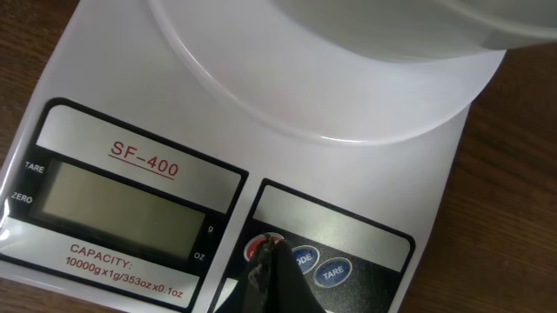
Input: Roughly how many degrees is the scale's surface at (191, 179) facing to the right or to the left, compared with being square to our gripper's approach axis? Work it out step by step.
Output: Normal (right, down, forward): (0.16, 0.05, -0.99)
Fingers: (0.00, -0.44, 0.90)
Result: 10 degrees right
